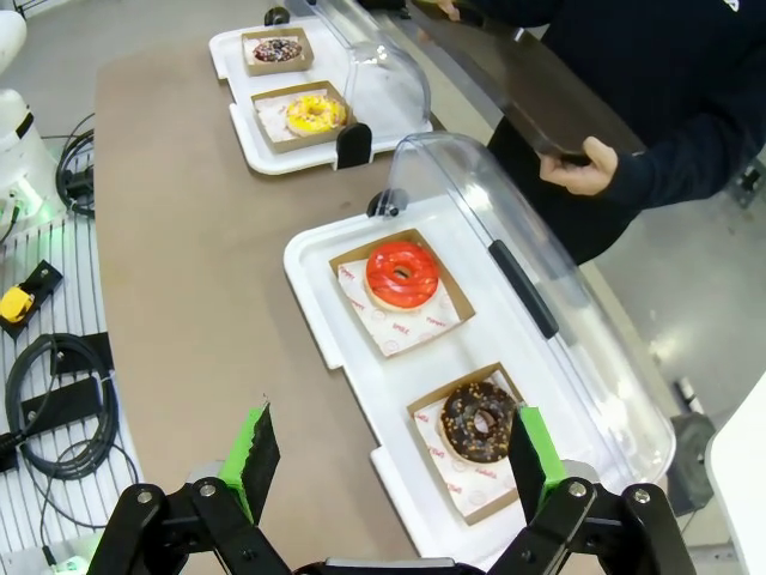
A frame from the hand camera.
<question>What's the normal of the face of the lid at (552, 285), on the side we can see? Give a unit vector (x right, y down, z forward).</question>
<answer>(0.29, -0.52, -0.80)</answer>
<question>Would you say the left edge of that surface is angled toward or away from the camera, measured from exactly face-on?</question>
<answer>Toward.</answer>
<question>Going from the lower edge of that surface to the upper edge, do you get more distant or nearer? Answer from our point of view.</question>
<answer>More distant.</answer>
